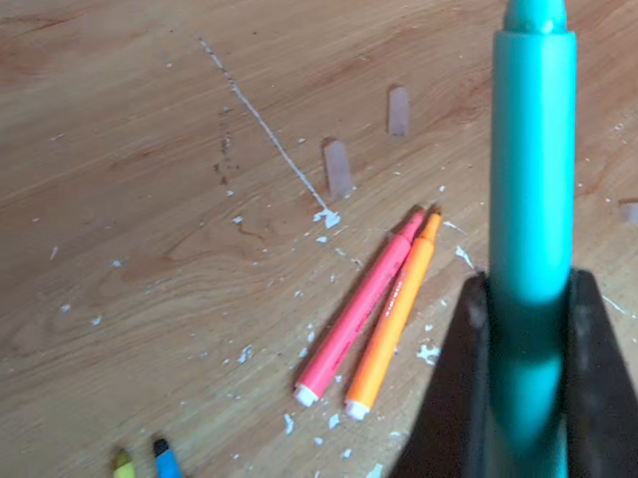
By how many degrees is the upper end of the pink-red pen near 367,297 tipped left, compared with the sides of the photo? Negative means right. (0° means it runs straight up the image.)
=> -32
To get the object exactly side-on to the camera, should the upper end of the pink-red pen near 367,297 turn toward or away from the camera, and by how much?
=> turn it 13 deg toward the camera
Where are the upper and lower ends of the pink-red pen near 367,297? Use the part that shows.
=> 422,210 and 300,402
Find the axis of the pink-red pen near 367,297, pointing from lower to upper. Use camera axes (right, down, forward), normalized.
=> x=0.60, y=-0.76, z=0.24
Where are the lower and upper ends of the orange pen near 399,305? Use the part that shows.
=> 352,418 and 438,211
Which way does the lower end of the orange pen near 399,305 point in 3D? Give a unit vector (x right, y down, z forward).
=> x=-0.47, y=0.84, z=-0.27
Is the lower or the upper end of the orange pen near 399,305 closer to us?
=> lower
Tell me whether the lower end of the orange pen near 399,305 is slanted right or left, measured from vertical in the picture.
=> left
